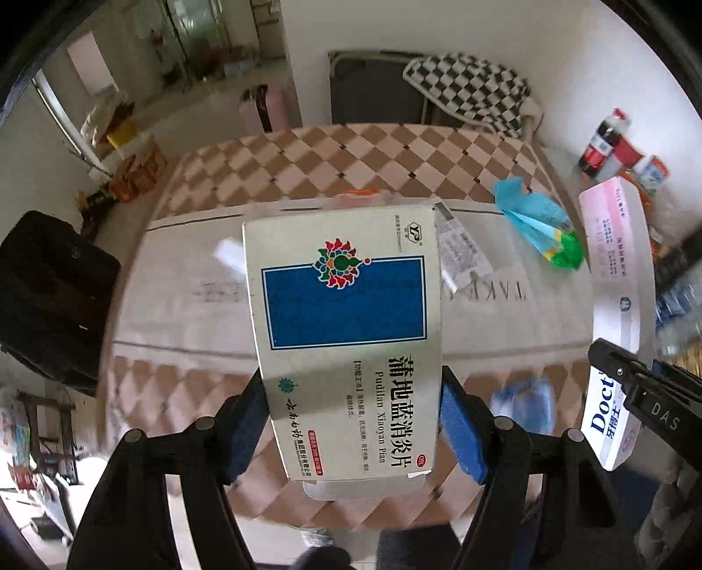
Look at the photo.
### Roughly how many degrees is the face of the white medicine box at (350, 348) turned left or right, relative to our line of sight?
0°

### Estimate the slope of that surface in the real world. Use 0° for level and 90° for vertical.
29°

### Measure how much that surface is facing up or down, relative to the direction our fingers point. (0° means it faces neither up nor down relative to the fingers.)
8° up

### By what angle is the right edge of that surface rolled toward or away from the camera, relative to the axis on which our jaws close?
0°

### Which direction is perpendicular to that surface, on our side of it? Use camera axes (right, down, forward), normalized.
[0.00, 0.07, -1.00]

